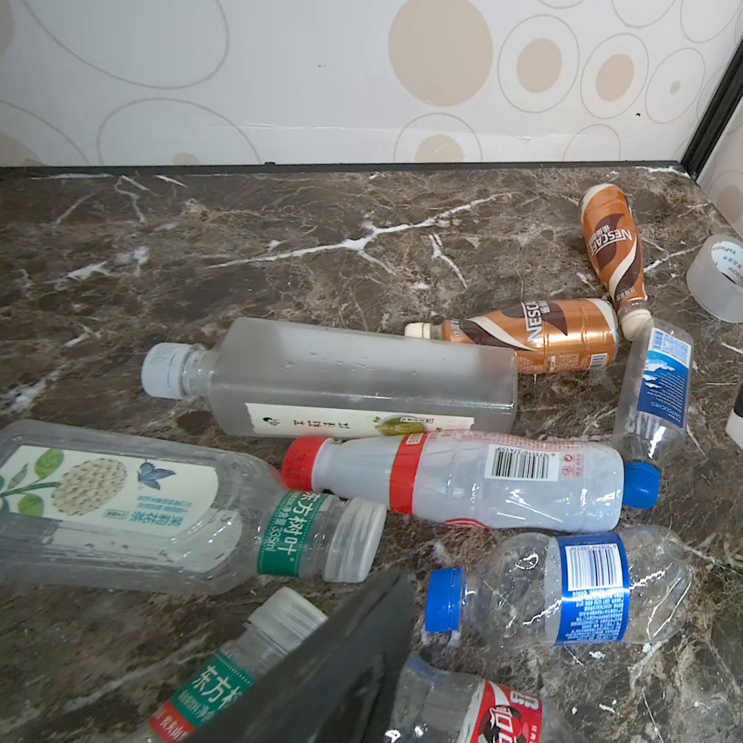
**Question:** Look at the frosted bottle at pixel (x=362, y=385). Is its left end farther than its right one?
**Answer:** Yes.

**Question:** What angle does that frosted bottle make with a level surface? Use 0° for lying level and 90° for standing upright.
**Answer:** 1 deg.

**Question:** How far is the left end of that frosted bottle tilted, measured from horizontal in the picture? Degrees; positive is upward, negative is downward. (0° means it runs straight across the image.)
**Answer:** 2

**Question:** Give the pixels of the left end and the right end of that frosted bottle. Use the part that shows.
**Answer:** (x=141, y=376) and (x=516, y=390)

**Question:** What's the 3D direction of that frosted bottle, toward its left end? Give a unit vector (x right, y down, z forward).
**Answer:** x=-0.99, y=-0.07, z=0.12

